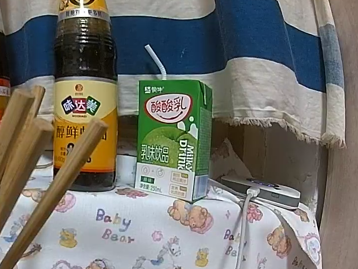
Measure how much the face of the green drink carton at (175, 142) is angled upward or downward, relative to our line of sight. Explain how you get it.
Normal (right, down, forward): [-0.40, -0.08, -0.91]
Result: up by 3°
